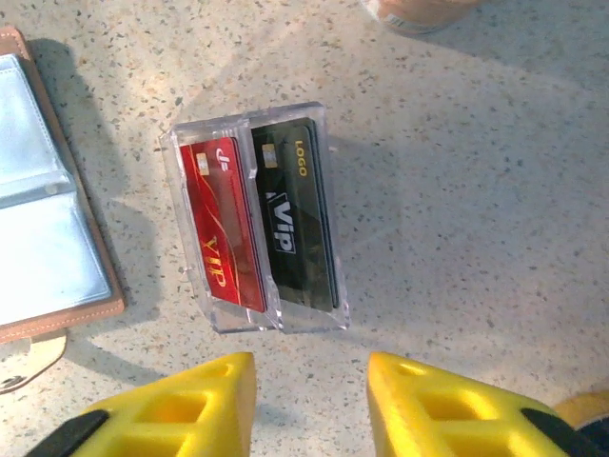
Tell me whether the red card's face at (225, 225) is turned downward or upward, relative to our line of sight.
down
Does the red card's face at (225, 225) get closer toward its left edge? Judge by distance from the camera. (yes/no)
no
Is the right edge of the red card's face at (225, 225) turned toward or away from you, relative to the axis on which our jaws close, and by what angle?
toward by 42°
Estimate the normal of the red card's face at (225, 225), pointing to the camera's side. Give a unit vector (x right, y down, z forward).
x=-0.67, y=0.26, z=-0.69
